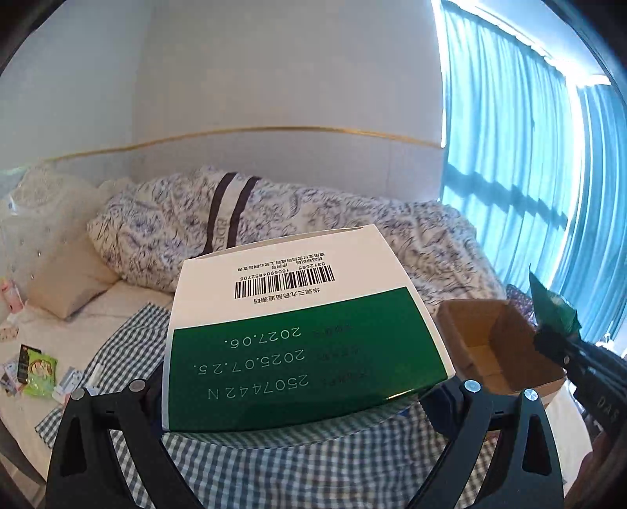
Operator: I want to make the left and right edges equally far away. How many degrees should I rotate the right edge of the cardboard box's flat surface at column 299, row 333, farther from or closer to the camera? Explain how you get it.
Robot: Normal (right, down, forward): x=-0.05, y=-0.68, z=-0.73
Result: Turn it farther from the camera by 6°.
